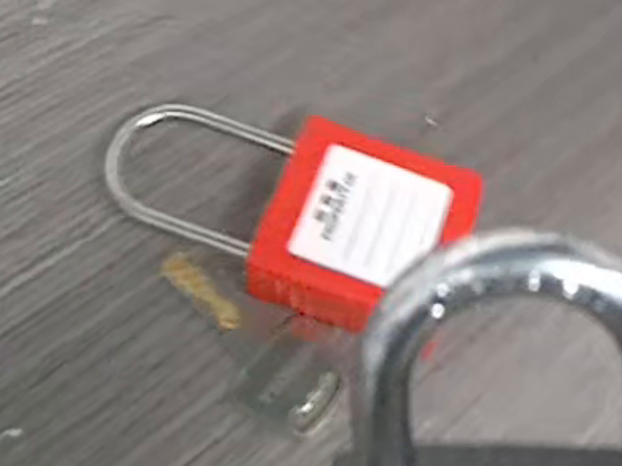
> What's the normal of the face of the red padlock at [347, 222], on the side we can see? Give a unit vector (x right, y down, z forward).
(0.03, -0.40, -0.91)
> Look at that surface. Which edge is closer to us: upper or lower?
lower
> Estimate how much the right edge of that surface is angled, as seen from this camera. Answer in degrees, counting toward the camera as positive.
-3
